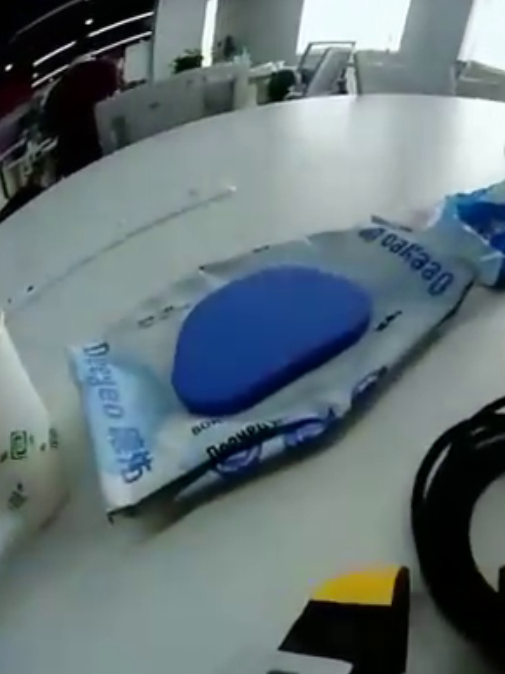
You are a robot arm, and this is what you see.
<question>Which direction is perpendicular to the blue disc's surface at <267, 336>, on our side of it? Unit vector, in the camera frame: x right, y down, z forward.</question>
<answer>x=-0.26, y=-0.68, z=-0.68</answer>
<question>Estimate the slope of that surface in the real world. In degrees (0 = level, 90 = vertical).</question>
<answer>2 deg.</answer>
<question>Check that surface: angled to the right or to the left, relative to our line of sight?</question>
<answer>Left.</answer>
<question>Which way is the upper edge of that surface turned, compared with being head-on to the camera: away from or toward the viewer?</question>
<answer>Away.</answer>
